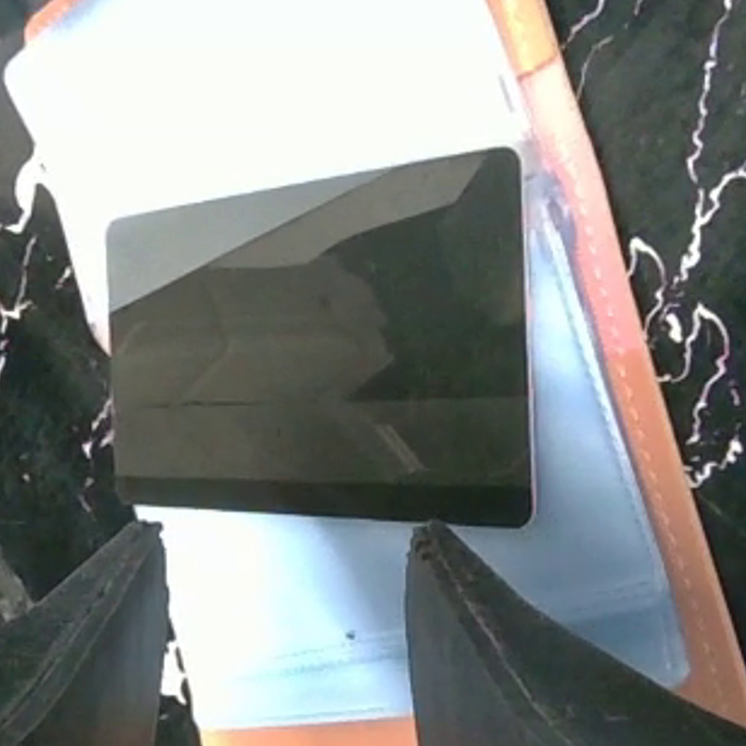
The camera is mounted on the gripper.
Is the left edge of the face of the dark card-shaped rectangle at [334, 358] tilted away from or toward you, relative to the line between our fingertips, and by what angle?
36° away
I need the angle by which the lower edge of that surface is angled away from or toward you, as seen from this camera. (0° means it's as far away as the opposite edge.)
2° away
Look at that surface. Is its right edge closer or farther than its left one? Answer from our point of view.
closer
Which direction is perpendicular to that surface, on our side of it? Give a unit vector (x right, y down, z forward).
[-0.52, 0.04, -0.85]
